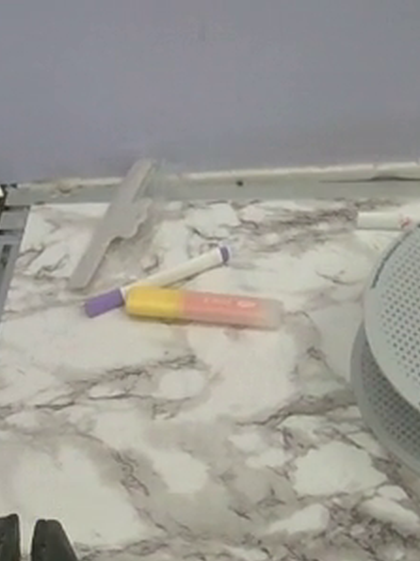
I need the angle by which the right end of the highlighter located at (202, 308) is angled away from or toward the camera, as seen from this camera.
4 degrees toward the camera

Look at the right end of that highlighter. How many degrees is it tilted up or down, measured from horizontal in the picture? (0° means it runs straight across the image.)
5 degrees down

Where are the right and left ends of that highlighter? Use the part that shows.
(282, 315) and (124, 302)

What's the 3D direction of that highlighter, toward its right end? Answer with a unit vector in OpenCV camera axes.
x=0.99, y=0.09, z=-0.07

